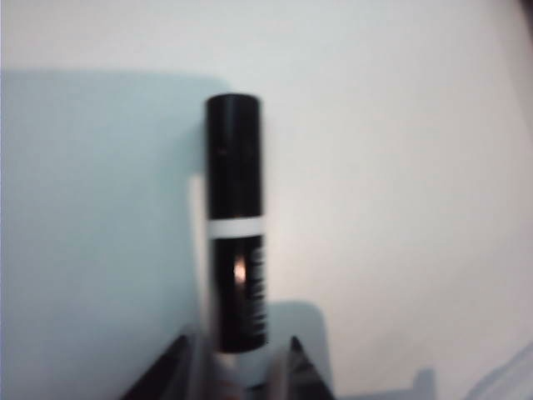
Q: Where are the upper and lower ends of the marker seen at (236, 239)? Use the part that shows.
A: (230, 93) and (243, 397)
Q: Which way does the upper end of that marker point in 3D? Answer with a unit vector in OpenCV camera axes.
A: [-0.04, -1.00, 0.01]
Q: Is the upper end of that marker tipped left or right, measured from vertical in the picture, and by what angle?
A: 2 deg left.
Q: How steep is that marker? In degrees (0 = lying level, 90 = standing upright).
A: 0 deg.
